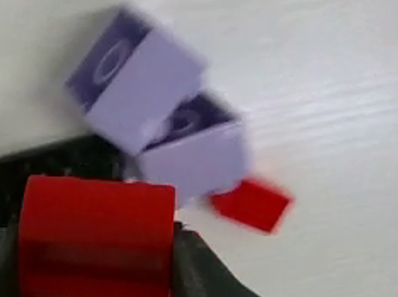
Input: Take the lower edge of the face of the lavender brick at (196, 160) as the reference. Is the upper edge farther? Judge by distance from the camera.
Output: no
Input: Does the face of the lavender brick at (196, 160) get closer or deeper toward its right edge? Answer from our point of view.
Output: deeper
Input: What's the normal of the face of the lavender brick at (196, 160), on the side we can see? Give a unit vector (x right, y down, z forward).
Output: [0.36, 0.36, -0.86]
